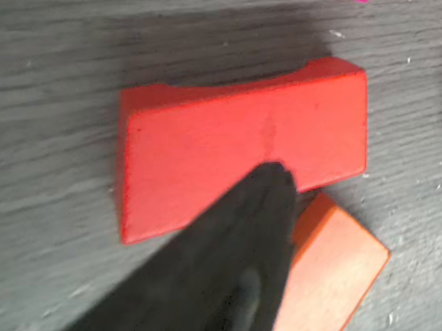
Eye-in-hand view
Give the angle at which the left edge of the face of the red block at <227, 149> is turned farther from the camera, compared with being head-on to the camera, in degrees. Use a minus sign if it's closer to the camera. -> -12
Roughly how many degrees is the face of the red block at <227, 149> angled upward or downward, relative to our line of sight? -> 16° downward
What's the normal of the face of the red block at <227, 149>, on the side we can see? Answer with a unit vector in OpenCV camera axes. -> x=0.19, y=0.28, z=-0.94
